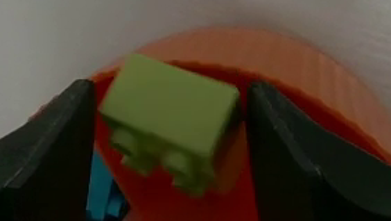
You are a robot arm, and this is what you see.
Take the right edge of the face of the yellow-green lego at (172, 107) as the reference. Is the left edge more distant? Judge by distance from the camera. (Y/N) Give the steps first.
Normal (right, down, forward): (-0.13, -0.32, -0.94)
Result: Y

